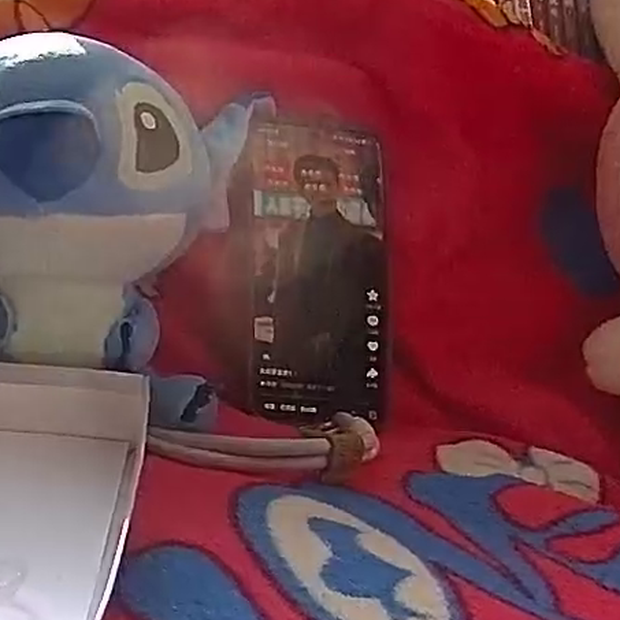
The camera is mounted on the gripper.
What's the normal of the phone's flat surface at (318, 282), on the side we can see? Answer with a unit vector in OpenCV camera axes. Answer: (0.21, -0.16, -0.97)
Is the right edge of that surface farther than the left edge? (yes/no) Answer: yes
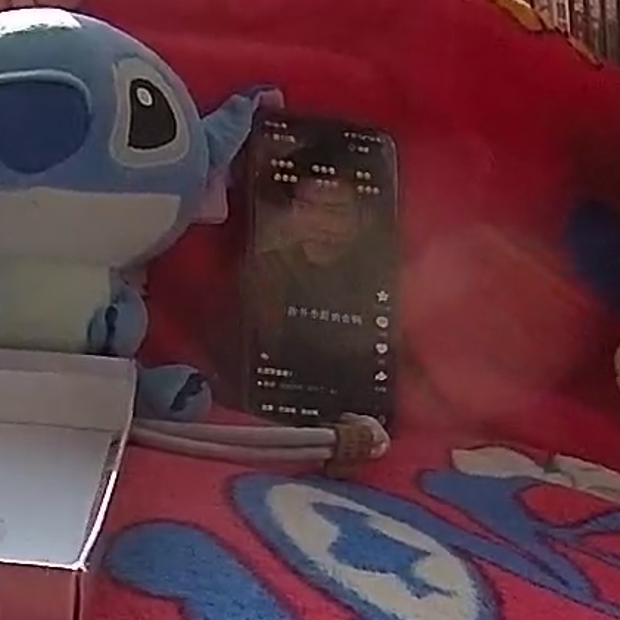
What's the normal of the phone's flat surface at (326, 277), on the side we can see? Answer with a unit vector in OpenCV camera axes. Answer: (0.22, -0.22, -0.95)
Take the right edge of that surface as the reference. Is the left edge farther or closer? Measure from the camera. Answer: closer
